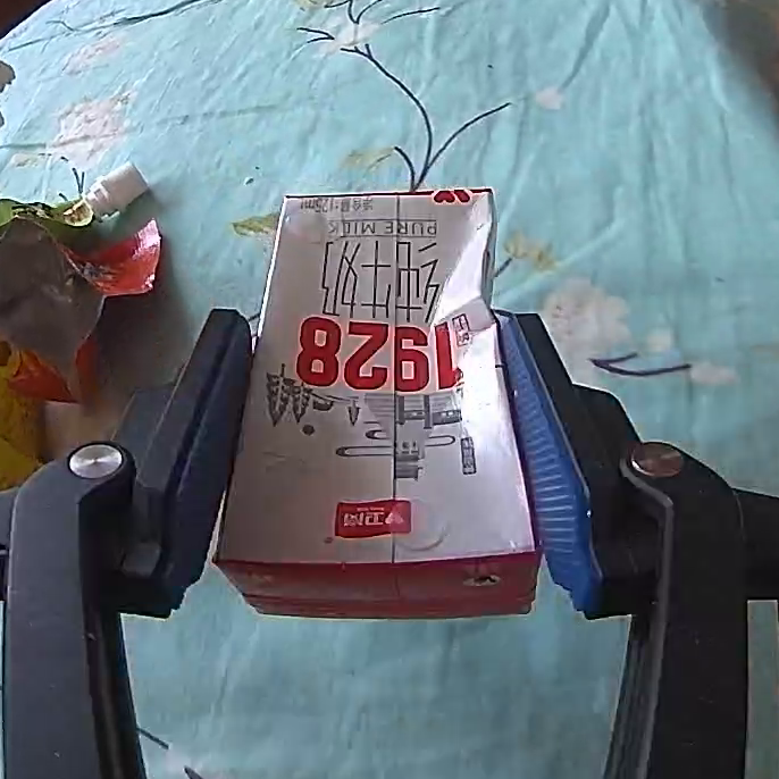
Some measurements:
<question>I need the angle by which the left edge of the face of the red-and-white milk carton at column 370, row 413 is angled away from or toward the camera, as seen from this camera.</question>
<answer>Away by 8 degrees.</answer>
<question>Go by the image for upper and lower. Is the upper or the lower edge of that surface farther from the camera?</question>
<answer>Upper.</answer>
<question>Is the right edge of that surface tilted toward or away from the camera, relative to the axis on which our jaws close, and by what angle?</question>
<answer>Toward by 7 degrees.</answer>
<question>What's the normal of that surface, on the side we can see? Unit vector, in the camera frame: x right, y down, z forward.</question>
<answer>(-0.10, -0.52, -0.85)</answer>
